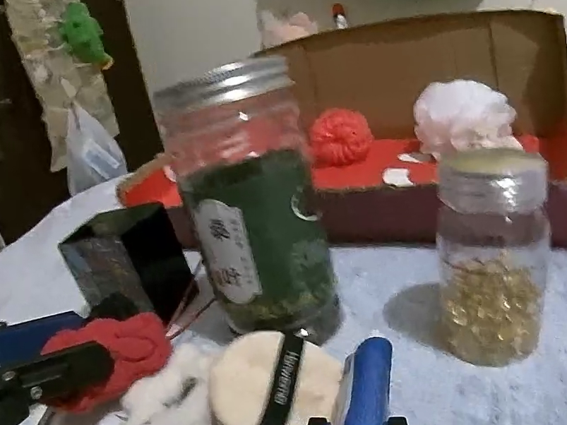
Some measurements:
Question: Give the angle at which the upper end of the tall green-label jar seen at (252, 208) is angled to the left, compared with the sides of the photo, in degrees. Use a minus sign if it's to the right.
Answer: 15

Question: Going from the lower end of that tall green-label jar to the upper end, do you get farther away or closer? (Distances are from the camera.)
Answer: Closer

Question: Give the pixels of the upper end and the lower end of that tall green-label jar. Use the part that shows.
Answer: (217, 67) and (293, 350)

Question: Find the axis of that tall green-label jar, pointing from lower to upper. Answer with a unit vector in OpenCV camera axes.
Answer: x=-0.24, y=-0.94, z=-0.25

